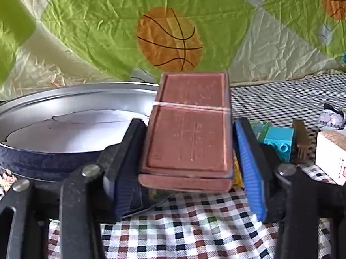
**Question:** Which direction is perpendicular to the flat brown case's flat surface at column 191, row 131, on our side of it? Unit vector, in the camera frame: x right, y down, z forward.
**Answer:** [-0.07, -0.61, -0.79]

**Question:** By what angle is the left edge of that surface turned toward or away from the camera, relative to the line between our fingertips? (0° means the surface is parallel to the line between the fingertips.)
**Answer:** 2 degrees away from the camera

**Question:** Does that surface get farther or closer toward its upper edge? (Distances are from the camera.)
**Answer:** farther

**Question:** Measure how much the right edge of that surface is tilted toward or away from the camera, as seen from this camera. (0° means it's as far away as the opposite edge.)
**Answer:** 1 degree toward the camera

